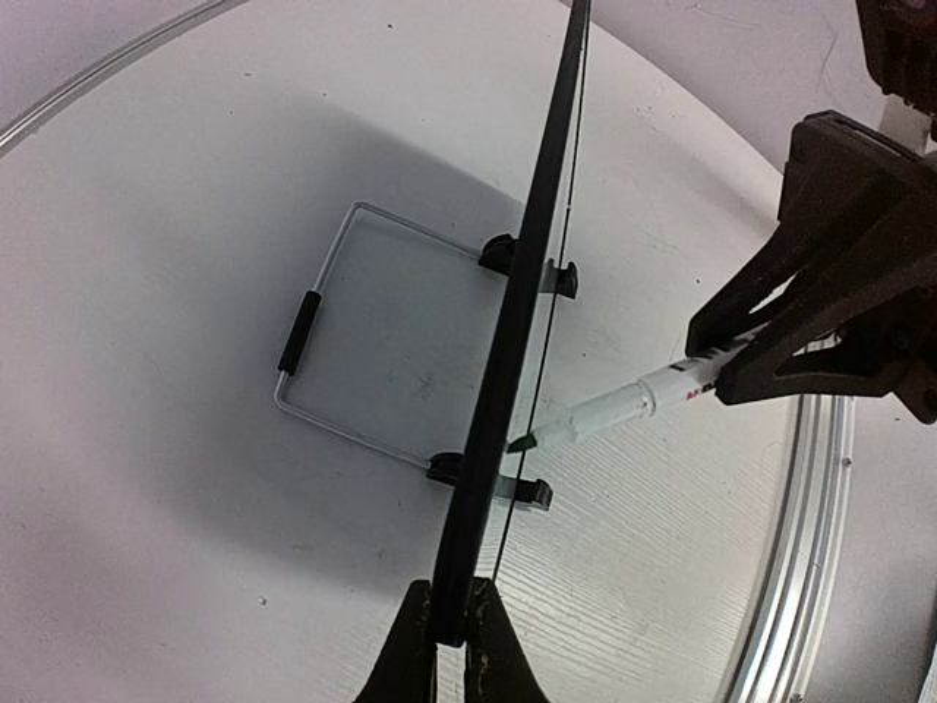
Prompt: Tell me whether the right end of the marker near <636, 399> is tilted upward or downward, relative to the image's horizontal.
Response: upward

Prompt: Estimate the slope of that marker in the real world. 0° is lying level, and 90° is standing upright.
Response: 21 deg

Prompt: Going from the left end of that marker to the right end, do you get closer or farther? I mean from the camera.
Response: farther

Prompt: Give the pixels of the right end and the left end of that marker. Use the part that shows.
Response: <763, 340> and <507, 452>

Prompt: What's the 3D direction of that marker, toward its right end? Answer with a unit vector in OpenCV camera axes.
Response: [0.94, -0.34, 0.09]

